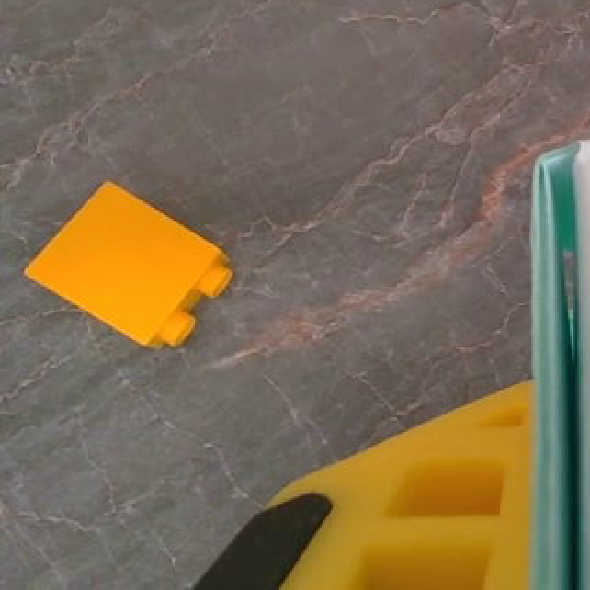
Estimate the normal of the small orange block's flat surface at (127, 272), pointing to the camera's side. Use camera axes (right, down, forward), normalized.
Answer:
[-0.10, -0.13, -0.99]
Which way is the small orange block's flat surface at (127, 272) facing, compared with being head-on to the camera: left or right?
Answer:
Left
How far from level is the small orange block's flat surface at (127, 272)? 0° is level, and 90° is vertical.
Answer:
1°
